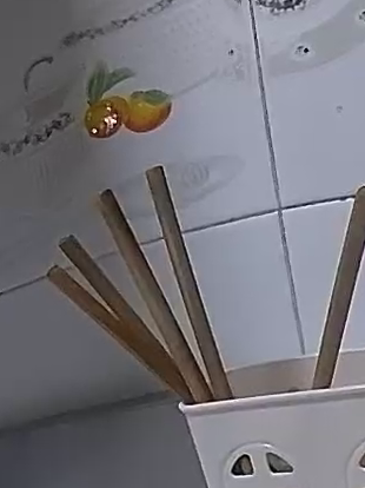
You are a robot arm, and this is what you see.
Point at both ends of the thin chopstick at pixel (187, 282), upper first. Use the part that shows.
(153, 165) and (223, 399)

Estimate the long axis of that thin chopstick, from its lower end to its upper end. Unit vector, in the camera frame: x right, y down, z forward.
(-0.30, -0.94, -0.14)

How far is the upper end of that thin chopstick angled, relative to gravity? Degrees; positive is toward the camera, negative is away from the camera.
8

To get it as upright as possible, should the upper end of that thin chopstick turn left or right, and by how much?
turn it 4° right

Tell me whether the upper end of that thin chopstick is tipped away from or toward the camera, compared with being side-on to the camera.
toward

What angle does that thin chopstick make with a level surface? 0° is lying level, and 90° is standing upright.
81°

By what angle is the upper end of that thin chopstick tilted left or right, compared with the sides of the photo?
17° left

